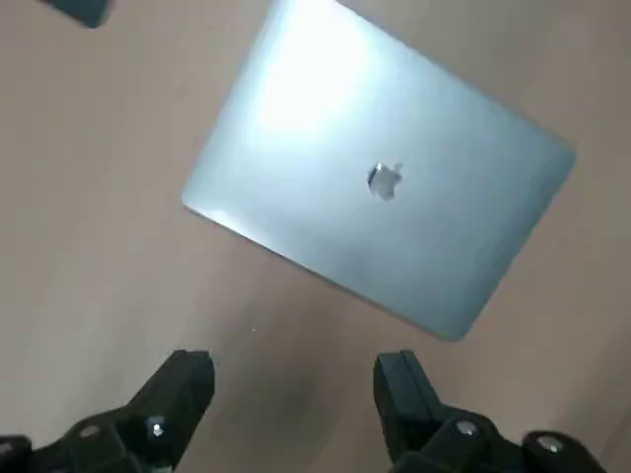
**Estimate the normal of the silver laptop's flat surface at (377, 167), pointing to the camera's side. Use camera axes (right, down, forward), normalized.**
[0.03, 0.20, -0.98]

